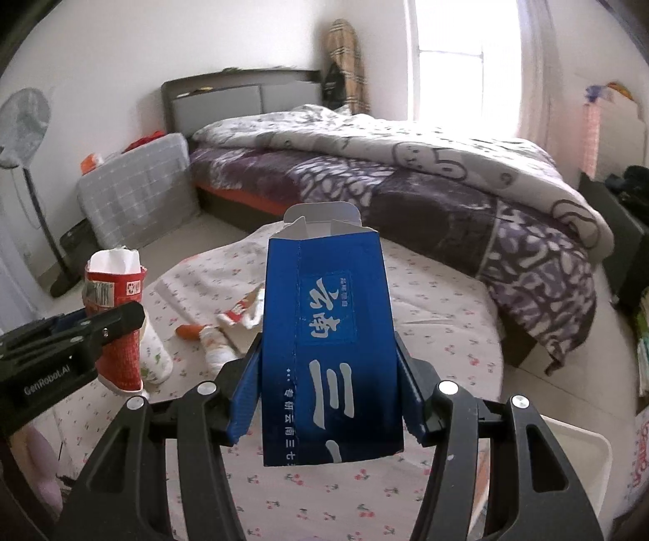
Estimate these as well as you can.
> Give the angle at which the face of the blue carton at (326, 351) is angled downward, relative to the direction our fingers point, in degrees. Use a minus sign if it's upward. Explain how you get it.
Normal (right, down, forward): (-0.08, -0.49, -0.87)
Fingers: (0.01, -0.24, 0.97)
Result: -43
